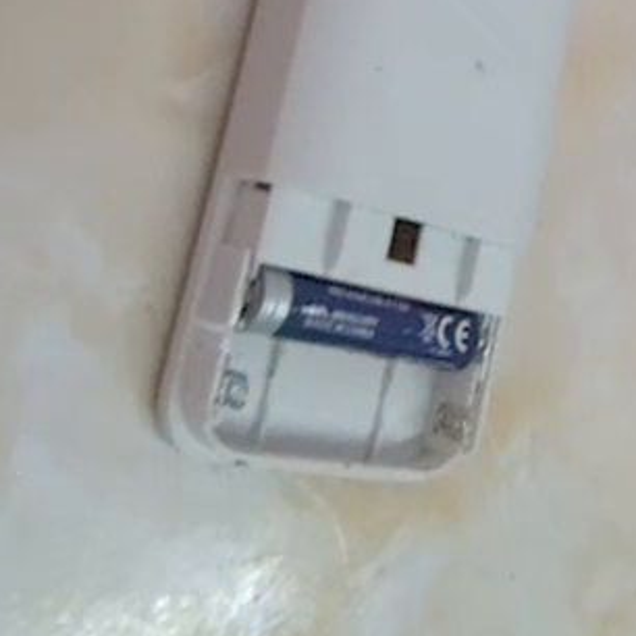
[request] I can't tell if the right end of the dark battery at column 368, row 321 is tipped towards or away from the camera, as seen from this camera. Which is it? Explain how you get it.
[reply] Ends: right column 485, row 346; left column 249, row 295
Axis, left to right (right, down, forward): x=0.77, y=0.17, z=0.61
Result: away from the camera
